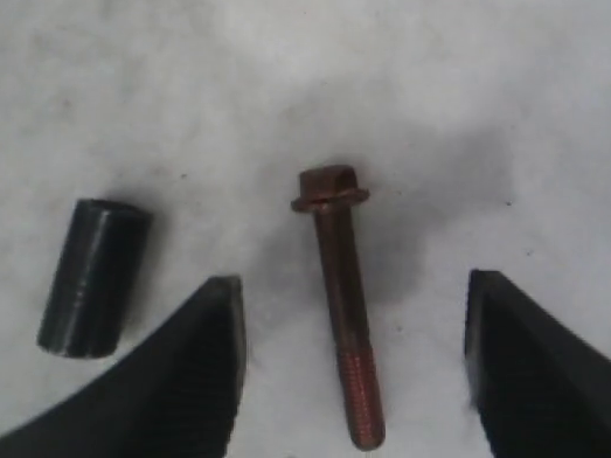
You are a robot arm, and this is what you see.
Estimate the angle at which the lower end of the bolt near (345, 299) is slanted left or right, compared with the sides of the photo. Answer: 9 deg right
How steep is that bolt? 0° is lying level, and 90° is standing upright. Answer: 5 deg
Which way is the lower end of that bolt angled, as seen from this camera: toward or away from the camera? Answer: away
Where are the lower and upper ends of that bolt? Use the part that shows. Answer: (370, 450) and (324, 166)
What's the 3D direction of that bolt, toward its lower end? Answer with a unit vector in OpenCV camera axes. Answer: [0.17, 0.96, 0.21]
